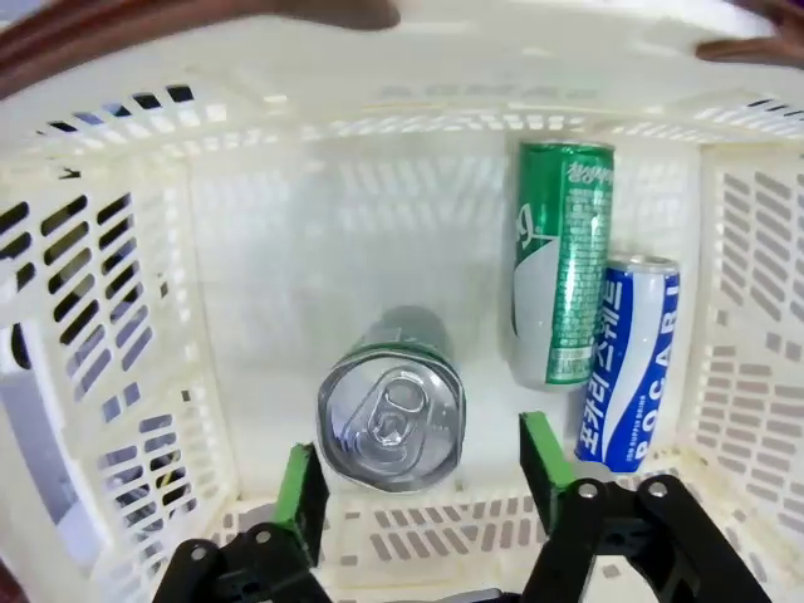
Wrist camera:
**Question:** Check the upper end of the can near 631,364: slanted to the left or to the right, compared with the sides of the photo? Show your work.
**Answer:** Ends: upper 647,255; lower 608,470
Result: to the right

